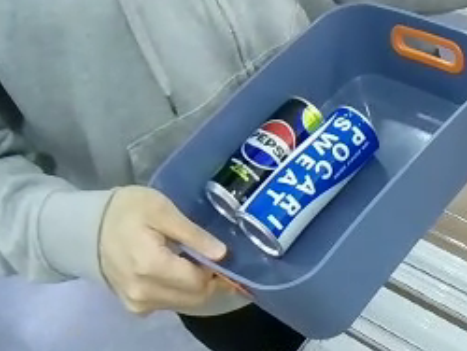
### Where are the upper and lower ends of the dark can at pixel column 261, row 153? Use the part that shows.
column 312, row 102 and column 213, row 205

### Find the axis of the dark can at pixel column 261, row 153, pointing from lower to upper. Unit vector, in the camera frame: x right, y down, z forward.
x=0.67, y=-0.69, z=0.26

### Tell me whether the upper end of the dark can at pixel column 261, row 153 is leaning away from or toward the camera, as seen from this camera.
away

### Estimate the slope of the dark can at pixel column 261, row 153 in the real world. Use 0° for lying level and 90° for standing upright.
3°

